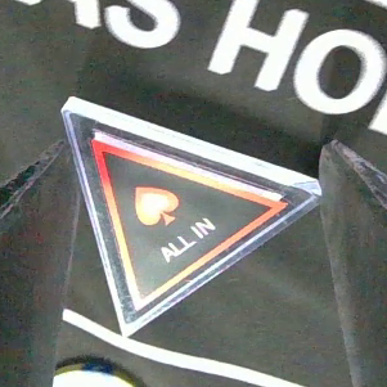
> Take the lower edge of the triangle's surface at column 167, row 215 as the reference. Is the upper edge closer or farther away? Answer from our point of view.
Closer
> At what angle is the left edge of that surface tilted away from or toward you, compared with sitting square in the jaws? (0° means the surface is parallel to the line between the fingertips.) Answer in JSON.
{"direction": "away", "degrees": 4}
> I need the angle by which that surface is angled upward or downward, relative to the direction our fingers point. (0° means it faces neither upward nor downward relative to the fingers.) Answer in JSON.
{"direction": "up", "degrees": 31}
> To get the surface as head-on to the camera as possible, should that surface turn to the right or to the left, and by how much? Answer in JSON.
{"turn": "right", "degrees": 9}
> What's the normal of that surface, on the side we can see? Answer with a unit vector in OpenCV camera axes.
x=-0.09, y=0.51, z=-0.86
